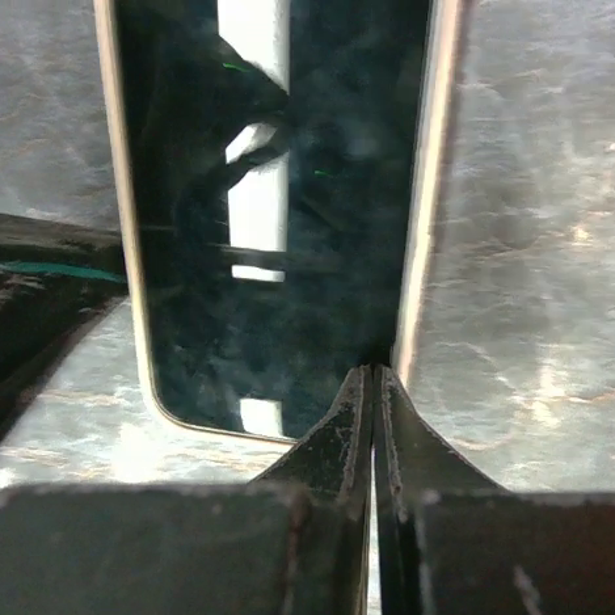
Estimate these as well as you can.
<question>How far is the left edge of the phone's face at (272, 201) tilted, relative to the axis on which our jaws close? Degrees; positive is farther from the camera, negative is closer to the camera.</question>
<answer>10</answer>
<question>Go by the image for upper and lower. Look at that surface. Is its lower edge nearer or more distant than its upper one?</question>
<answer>more distant</answer>
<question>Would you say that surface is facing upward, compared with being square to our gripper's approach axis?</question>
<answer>yes</answer>
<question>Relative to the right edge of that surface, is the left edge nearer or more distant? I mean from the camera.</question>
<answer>more distant</answer>
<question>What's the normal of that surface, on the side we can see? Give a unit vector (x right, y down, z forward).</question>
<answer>x=-0.29, y=0.32, z=-0.90</answer>
